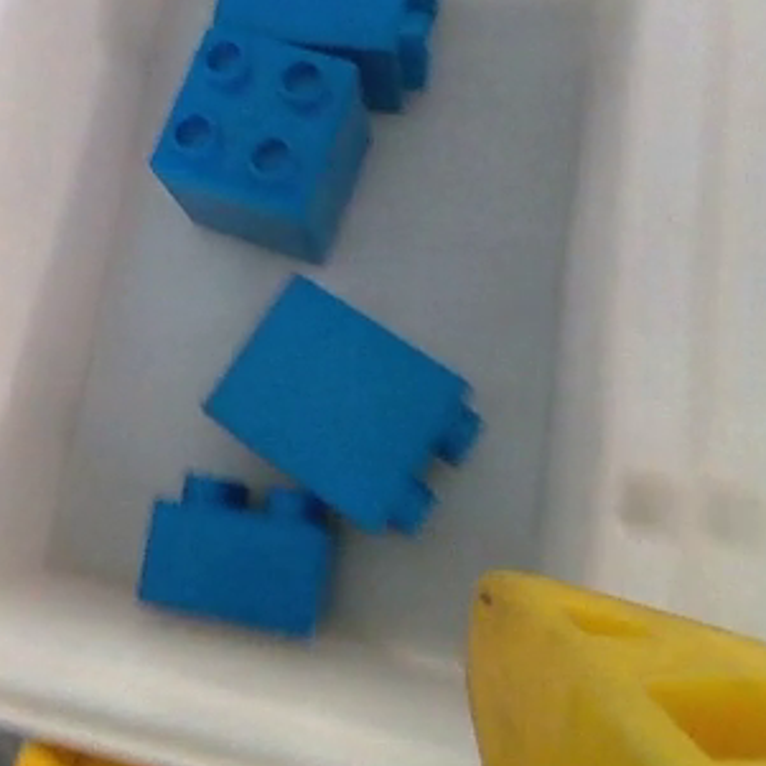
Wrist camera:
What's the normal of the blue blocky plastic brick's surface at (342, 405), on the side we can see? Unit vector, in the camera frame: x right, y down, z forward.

x=-0.06, y=-0.12, z=-0.99

